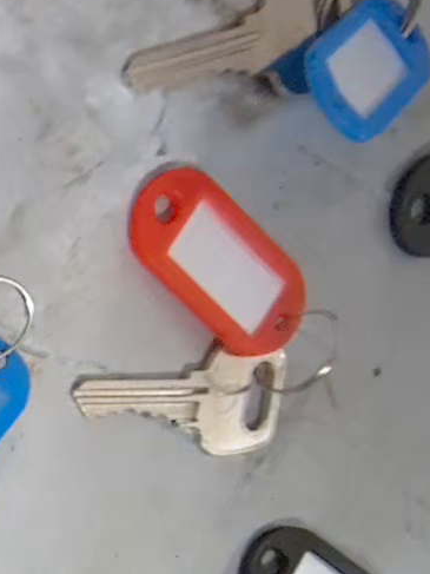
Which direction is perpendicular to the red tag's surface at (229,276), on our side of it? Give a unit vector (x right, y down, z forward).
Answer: (0.73, -0.09, -0.67)
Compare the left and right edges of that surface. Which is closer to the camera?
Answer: the left edge
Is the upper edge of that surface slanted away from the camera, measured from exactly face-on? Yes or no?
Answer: yes
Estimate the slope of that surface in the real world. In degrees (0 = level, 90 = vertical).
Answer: 2°
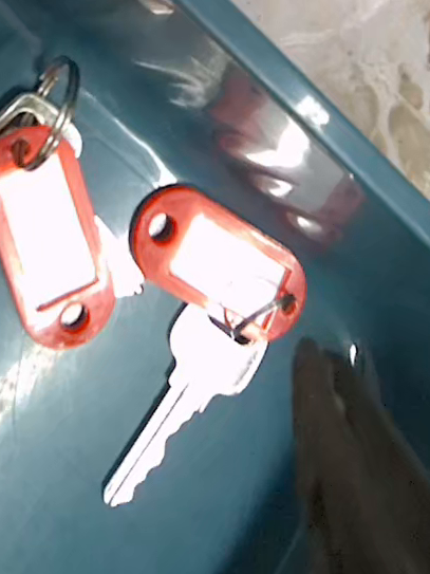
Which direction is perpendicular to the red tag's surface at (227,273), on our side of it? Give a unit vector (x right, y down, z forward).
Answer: (0.38, 0.48, -0.79)
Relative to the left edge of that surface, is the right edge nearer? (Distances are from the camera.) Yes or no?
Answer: no
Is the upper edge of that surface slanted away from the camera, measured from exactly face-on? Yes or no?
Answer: no
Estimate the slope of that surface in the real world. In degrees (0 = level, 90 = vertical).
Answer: 8°
